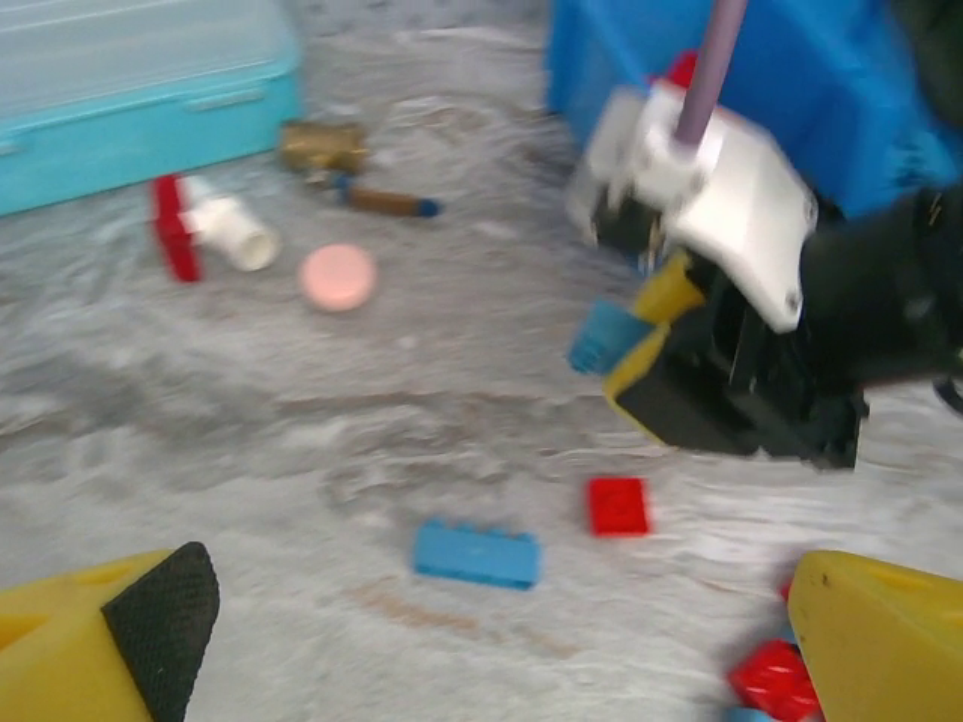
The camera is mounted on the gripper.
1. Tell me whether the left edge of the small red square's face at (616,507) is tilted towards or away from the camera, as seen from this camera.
Towards the camera.
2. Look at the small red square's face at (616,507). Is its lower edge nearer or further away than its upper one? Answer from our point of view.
Nearer.
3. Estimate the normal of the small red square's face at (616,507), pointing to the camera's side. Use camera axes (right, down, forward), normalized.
x=0.08, y=-0.44, z=-0.89
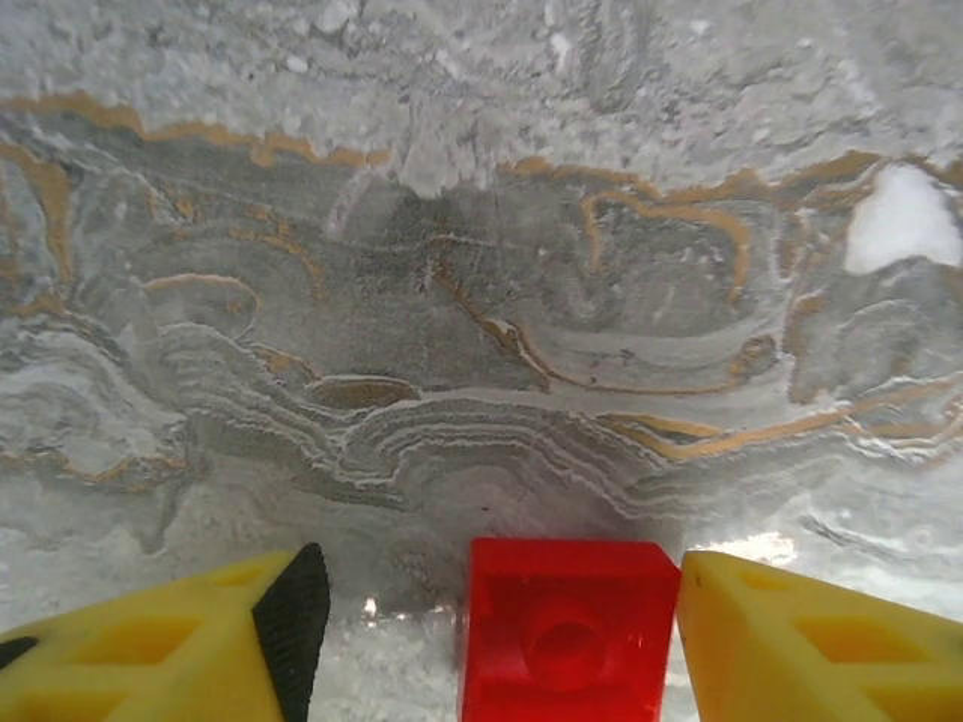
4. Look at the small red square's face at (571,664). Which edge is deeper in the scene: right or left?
The right edge.
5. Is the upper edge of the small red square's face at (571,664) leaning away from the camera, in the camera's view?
No.
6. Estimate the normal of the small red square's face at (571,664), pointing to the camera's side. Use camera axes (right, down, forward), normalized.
x=0.08, y=0.18, z=-0.98
